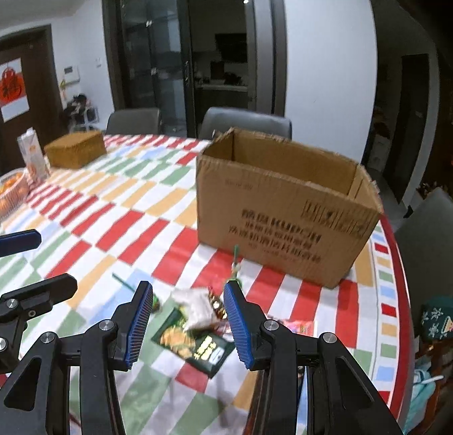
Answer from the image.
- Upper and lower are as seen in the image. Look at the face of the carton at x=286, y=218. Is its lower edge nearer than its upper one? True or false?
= false
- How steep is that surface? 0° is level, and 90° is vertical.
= 88 deg
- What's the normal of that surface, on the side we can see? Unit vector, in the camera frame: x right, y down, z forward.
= [-0.38, 0.59, -0.71]
